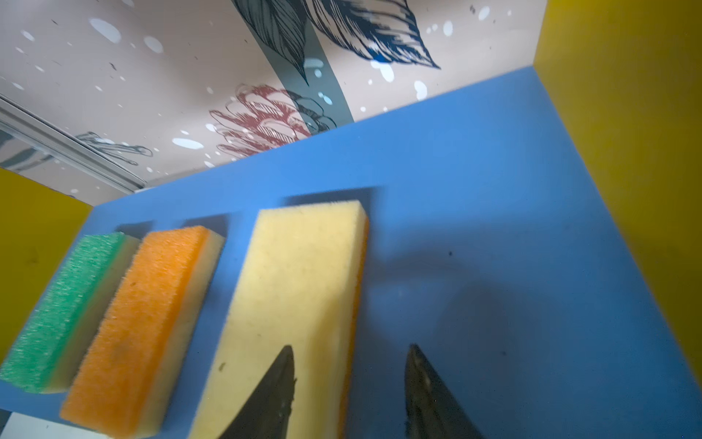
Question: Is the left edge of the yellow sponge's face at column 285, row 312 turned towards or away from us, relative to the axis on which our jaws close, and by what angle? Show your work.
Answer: Normal (right, down, forward): (-0.37, -0.45, -0.82)
Line between the fingertips: (1.00, 0.00, 0.01)
Result: away from us by 22°

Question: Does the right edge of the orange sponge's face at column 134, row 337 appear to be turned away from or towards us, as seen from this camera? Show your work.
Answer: Normal (right, down, forward): (-0.36, -0.45, -0.81)
Result: towards us

